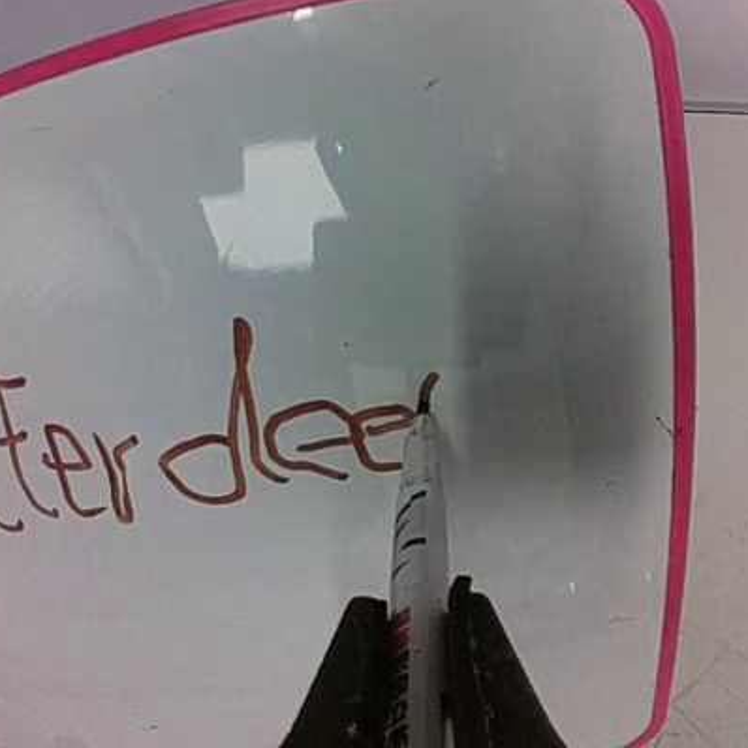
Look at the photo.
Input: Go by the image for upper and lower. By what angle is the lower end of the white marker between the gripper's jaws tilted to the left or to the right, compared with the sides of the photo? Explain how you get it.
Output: Ends: lower (417,747); upper (421,374)
Result: to the left by 1 deg
